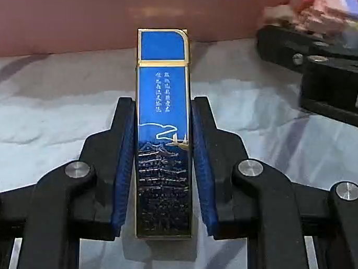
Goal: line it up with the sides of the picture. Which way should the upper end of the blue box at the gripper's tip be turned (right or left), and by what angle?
Turn it 1 deg right.
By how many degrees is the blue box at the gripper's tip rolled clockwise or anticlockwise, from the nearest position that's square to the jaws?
0 deg.
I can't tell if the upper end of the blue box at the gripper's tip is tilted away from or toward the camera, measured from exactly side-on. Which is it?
Away.
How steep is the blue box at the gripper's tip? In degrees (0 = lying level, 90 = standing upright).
18 deg.
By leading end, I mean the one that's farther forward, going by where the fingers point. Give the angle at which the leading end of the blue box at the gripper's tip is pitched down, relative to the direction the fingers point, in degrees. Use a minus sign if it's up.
-47
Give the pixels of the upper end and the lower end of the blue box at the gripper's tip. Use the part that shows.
(162, 27) and (164, 240)
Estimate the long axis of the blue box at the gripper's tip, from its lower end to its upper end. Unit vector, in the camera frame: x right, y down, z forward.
x=-0.03, y=-0.99, z=0.14
